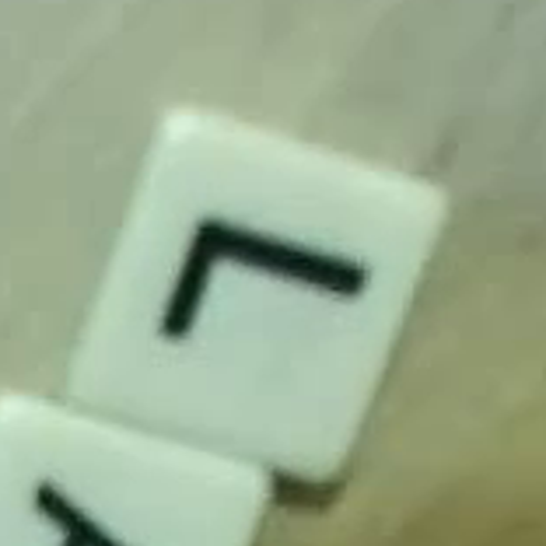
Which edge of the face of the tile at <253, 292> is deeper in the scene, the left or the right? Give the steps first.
Normal (right, down, forward): x=0.27, y=-0.04, z=-0.96
Result: the right edge
